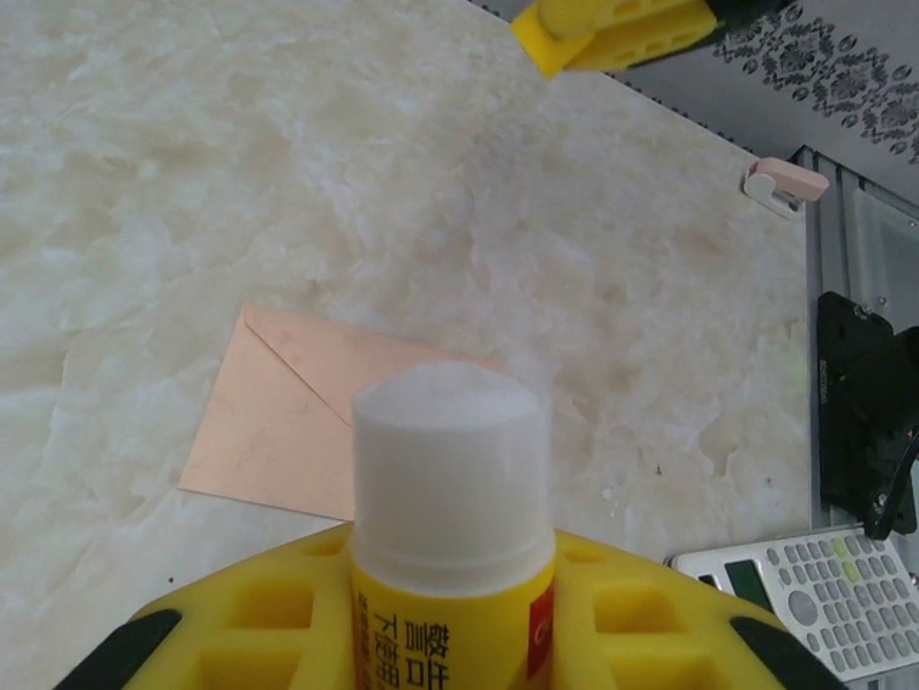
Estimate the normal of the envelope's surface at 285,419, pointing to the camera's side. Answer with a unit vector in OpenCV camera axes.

(0.29, -0.47, -0.83)

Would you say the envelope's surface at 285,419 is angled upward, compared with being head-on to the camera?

Yep.

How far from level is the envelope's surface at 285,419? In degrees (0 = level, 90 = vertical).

1°.

